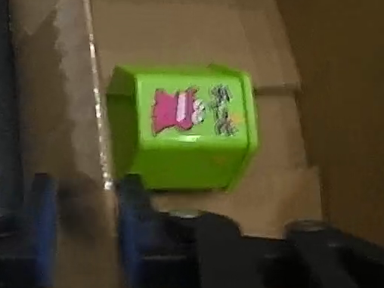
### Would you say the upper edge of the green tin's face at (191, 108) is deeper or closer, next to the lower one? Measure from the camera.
deeper

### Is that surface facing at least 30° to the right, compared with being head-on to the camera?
no

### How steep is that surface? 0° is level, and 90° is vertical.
9°

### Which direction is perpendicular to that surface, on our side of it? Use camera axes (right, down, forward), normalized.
[0.36, -0.13, -0.92]

